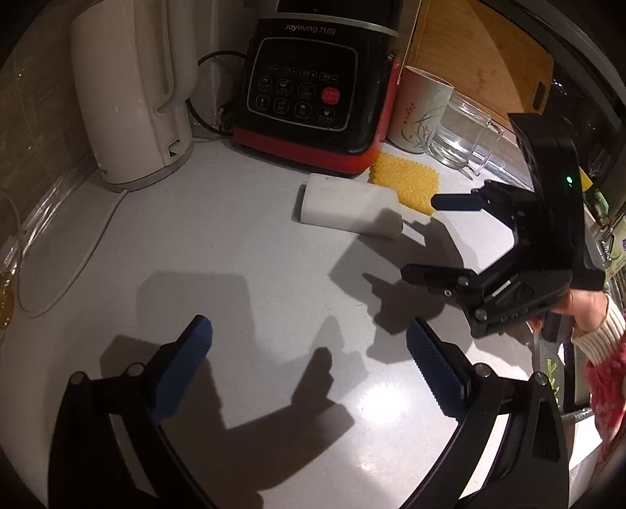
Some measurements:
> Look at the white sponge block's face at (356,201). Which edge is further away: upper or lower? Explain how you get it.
Normal (right, down, forward): (0.13, -0.49, -0.86)
Result: upper
